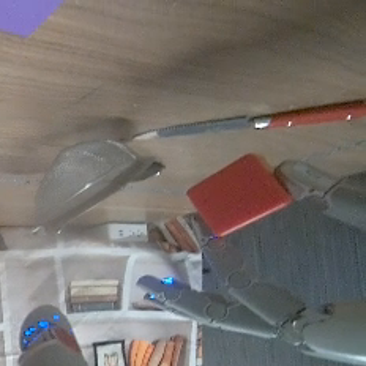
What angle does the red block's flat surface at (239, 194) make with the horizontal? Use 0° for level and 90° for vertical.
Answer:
86°
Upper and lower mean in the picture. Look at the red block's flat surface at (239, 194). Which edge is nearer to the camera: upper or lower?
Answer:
the lower edge
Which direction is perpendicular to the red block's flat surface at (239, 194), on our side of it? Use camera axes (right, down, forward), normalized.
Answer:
[-0.07, -0.28, -0.96]
